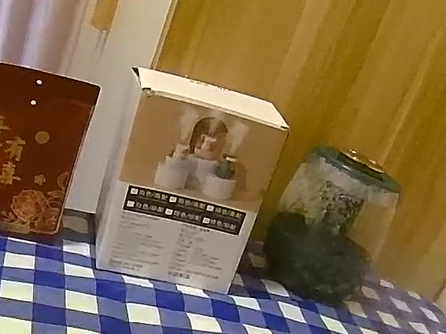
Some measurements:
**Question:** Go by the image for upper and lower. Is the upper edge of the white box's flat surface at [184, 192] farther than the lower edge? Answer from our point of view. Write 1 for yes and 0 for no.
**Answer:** 0

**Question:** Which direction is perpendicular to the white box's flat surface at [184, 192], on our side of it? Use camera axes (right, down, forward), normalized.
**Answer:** [0.18, 0.30, -0.94]

